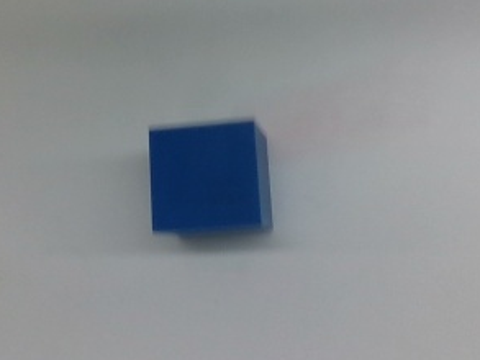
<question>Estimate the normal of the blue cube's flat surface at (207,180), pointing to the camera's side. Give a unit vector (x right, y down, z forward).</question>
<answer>x=-0.18, y=-0.06, z=-0.98</answer>
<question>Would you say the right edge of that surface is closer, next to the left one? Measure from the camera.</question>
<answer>yes</answer>
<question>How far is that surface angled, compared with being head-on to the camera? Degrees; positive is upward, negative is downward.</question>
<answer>4</answer>
